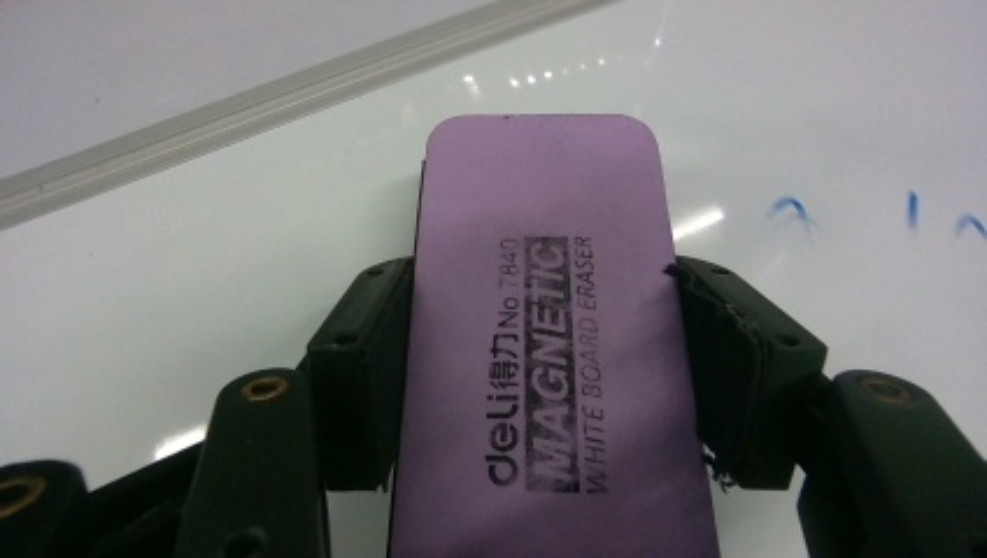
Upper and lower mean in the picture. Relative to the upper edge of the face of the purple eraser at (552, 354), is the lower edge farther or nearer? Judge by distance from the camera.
nearer
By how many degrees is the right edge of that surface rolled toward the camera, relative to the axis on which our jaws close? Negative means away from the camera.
0
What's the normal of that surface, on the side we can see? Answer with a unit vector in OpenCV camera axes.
[-0.01, -0.42, -0.91]
